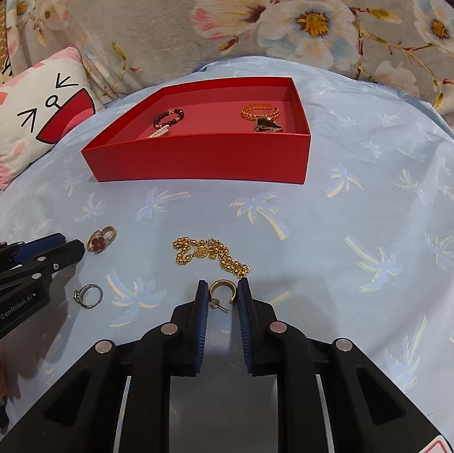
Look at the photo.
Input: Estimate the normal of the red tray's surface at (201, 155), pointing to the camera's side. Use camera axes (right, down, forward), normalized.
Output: (-0.19, 0.77, -0.61)
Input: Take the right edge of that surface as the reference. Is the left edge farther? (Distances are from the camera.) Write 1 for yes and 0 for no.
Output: 1
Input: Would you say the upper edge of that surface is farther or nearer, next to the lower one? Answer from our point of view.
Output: nearer
